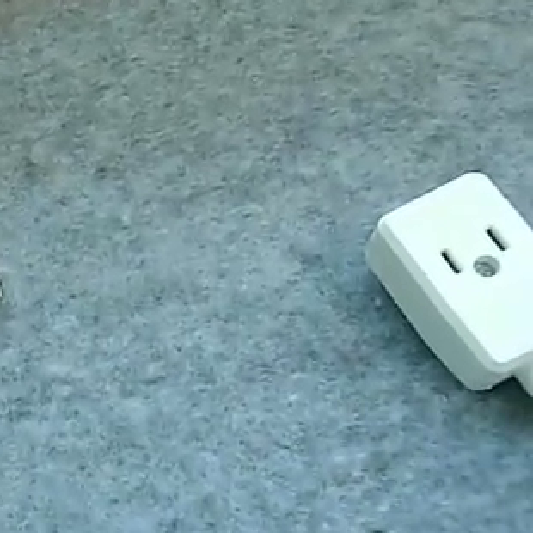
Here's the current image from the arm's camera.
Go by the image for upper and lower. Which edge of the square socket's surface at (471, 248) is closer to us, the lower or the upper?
Lower.
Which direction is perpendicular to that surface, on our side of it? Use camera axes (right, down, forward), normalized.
[0.06, -0.47, -0.88]
